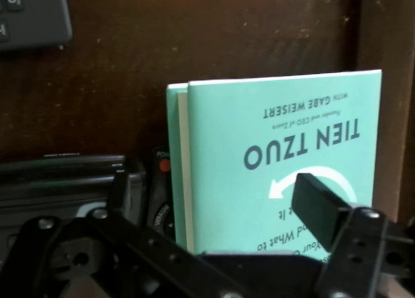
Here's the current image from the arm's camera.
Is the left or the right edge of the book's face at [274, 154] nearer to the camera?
The left edge.
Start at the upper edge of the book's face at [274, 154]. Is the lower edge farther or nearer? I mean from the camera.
Farther.
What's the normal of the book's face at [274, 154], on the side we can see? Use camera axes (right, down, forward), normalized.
(0.56, 0.14, -0.81)
